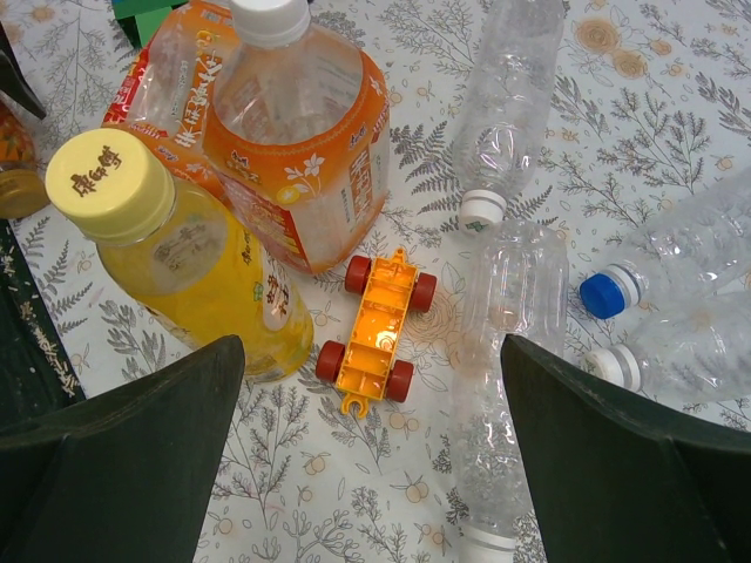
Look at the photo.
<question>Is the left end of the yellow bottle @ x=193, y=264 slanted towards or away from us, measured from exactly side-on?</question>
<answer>Towards us.</answer>
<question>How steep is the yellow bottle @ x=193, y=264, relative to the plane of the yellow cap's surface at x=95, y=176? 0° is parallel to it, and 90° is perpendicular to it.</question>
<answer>80°.</answer>
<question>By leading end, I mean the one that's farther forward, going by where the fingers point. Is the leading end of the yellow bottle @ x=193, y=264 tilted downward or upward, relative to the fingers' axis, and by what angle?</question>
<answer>73° downward.</answer>
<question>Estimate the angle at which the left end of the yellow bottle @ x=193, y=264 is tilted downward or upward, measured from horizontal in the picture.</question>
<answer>40° upward.</answer>
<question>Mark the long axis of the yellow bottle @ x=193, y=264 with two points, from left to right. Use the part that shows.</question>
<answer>x=57, y=150 and x=306, y=358</answer>
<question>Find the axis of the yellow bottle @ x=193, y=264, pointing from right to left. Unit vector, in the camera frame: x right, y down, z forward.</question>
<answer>[-0.17, -0.40, -0.90]</answer>
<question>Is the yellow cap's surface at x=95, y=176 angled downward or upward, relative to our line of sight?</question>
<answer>Upward.</answer>
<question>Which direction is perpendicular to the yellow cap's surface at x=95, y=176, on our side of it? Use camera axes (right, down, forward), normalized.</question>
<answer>[-0.01, -0.32, -0.95]</answer>
